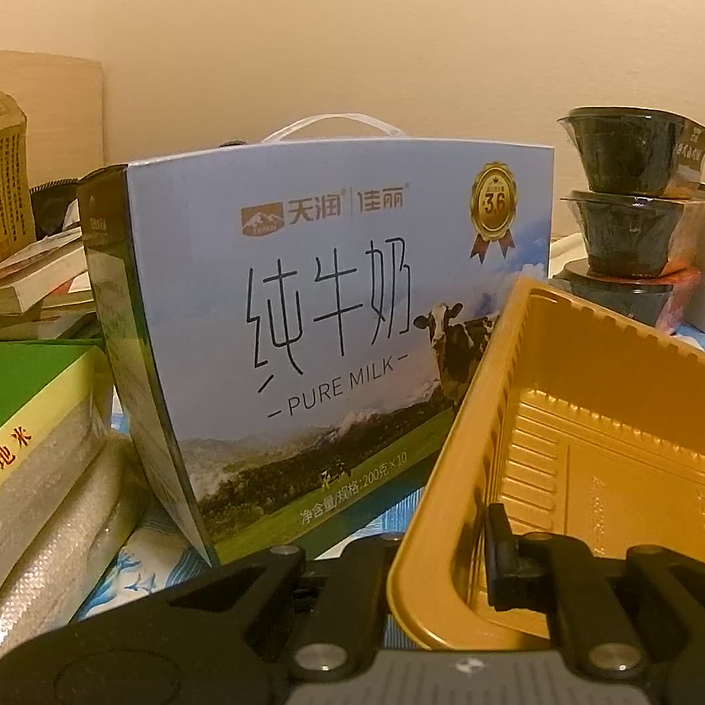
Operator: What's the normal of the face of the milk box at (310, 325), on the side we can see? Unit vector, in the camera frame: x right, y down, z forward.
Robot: (0.63, 0.25, -0.73)
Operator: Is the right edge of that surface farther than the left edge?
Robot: yes
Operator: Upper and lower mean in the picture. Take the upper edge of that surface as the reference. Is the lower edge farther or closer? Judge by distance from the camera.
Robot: farther
